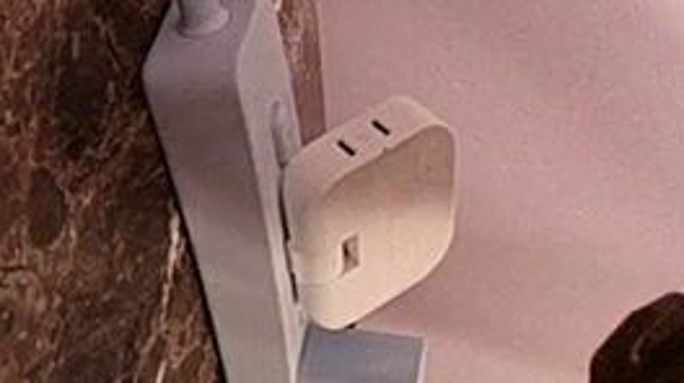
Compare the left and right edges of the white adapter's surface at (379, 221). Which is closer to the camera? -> The left edge
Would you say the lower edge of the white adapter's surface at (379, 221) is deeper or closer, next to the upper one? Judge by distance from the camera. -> Deeper
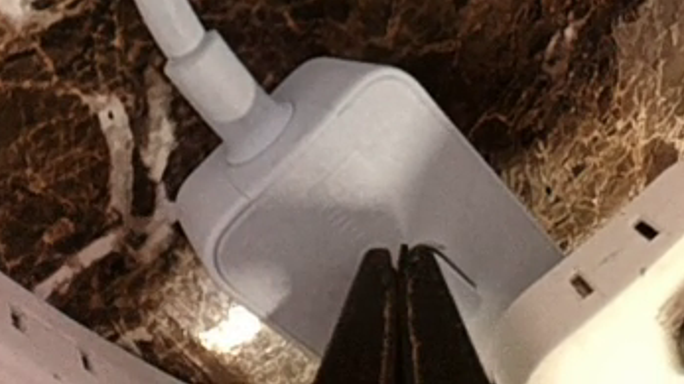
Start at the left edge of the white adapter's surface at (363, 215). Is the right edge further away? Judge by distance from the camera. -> Yep
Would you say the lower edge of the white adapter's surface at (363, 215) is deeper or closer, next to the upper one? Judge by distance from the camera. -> Deeper
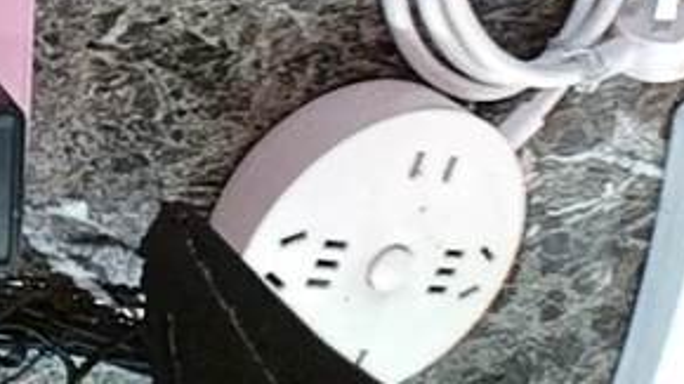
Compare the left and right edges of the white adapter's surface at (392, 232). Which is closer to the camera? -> The left edge
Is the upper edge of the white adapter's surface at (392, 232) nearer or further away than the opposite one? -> Nearer
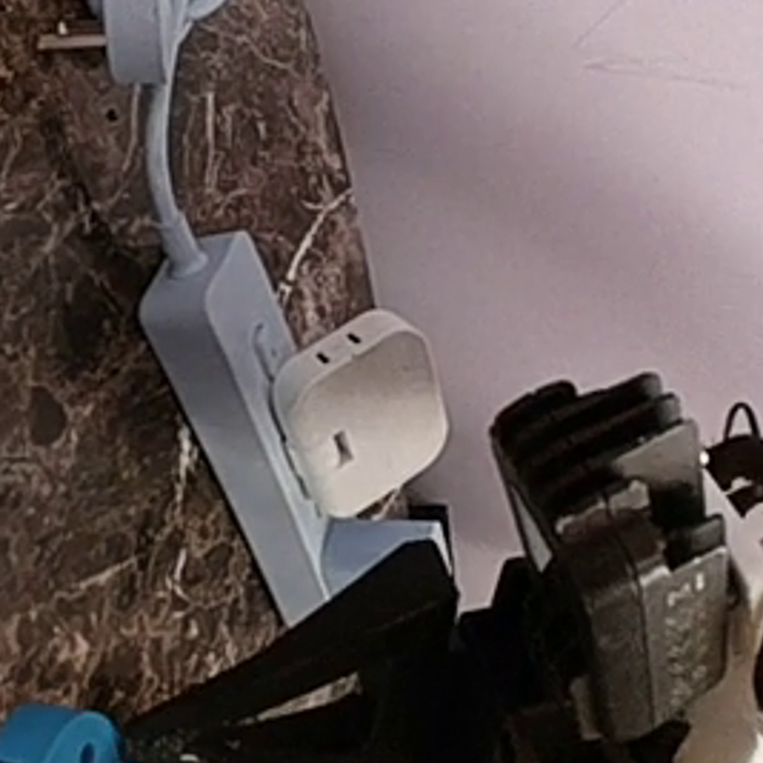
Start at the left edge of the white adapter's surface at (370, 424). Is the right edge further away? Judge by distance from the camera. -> Yep
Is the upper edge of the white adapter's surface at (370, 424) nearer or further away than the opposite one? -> Nearer
